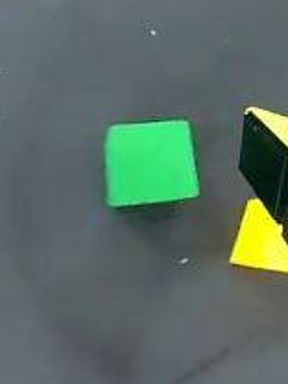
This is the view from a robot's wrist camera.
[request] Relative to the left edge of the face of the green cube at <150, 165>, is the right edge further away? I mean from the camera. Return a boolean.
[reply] True
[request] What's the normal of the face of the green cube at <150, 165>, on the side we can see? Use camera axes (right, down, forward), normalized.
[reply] (0.15, -0.06, -0.99)
